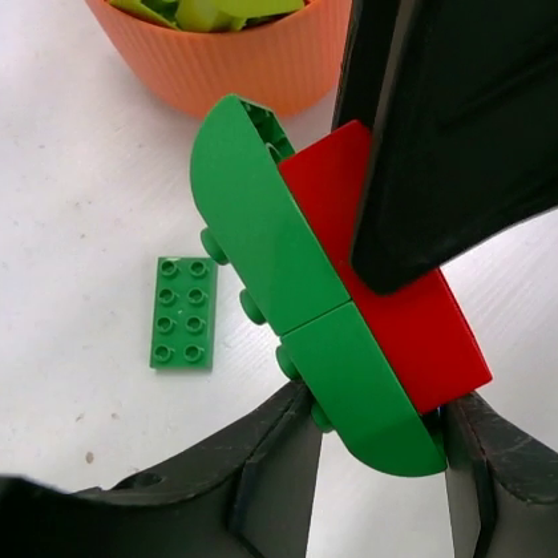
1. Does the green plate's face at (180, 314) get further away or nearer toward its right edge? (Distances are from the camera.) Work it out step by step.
Normal (right, down, forward): x=-0.11, y=-0.32, z=-0.94
Result: nearer
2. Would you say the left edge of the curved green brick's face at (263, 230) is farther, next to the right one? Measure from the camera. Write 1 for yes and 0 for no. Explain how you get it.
Normal (right, down, forward): x=-0.29, y=0.21, z=-0.93
Result: 1
